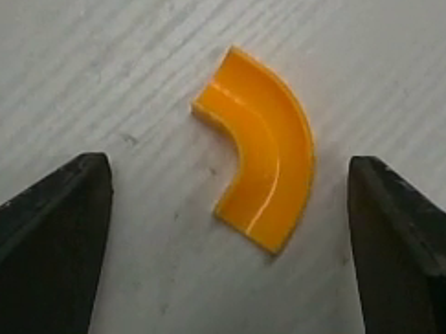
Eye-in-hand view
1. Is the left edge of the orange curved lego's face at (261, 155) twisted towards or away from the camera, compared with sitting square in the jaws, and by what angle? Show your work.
Normal (right, down, forward): x=-0.02, y=-0.02, z=-1.00
Line between the fingertips: x=1.00, y=0.00, z=-0.06
Result: 2 deg towards.
